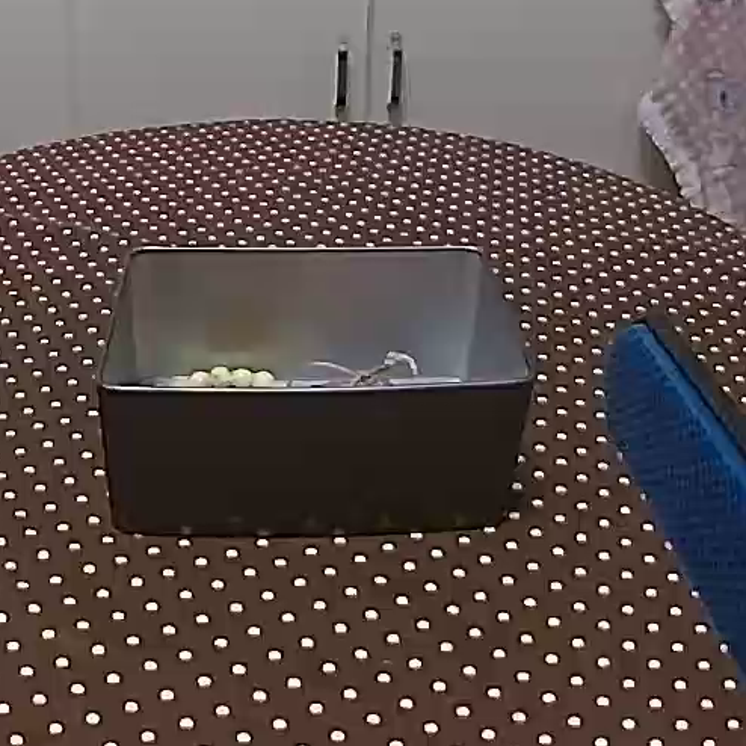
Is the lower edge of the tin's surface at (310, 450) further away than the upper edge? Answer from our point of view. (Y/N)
Y

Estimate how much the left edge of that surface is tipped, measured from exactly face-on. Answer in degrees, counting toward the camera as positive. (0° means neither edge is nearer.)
4

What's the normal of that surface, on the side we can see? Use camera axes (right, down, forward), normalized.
[0.11, 0.60, -0.79]

